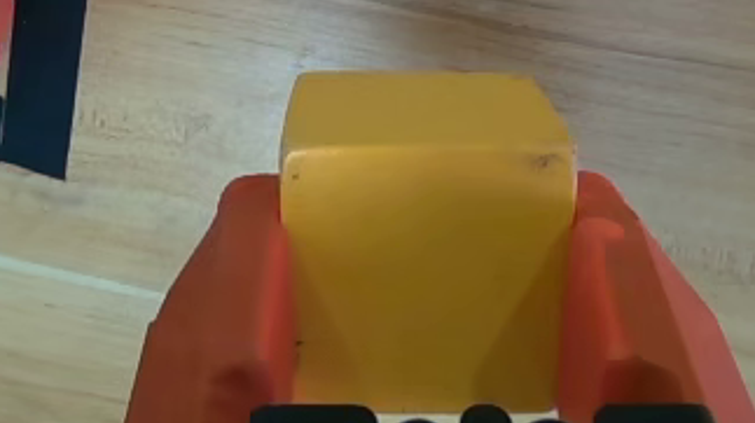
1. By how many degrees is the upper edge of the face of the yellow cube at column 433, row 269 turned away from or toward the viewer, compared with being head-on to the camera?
Toward by 27°
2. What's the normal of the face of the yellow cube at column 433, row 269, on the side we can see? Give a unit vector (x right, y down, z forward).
x=-0.02, y=0.40, z=-0.92
